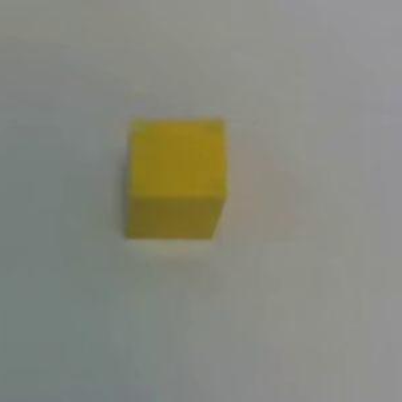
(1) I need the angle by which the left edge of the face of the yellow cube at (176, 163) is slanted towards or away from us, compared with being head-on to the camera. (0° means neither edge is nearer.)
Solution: 6 degrees towards
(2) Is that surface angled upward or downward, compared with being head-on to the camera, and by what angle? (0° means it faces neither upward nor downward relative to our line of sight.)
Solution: 30 degrees up
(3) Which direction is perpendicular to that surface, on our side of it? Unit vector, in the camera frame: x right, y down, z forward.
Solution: [0.12, -0.47, -0.88]
